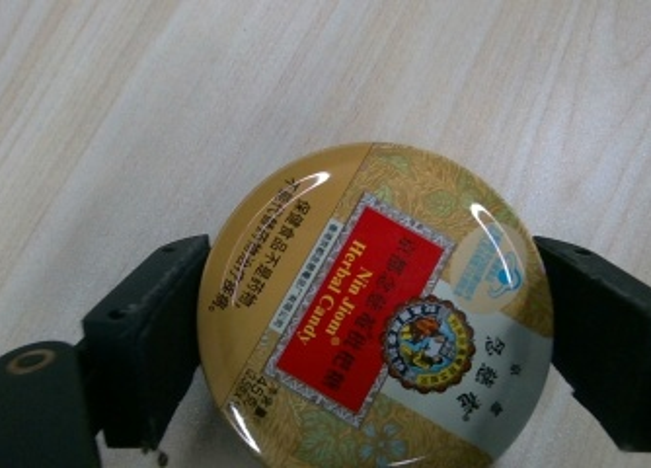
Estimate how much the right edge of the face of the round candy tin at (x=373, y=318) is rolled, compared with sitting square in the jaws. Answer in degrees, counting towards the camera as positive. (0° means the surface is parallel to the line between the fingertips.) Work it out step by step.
Normal (right, down, forward): (0.00, -0.14, -0.99)
Line between the fingertips: (1.00, 0.00, -0.01)
Result: -1
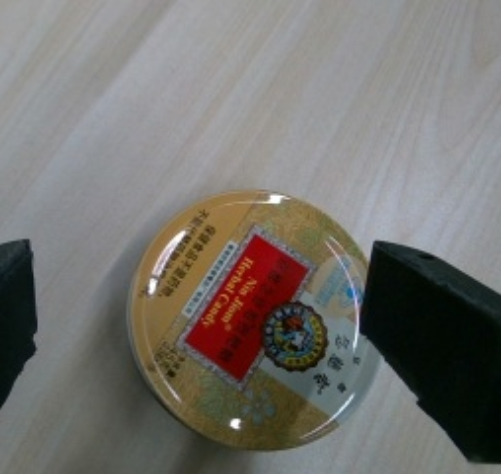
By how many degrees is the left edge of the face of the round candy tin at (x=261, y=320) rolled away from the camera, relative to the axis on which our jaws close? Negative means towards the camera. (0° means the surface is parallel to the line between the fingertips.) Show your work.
Normal (right, down, forward): (0.24, -0.26, -0.94)
Line between the fingertips: (0.98, 0.00, 0.20)
Result: -3
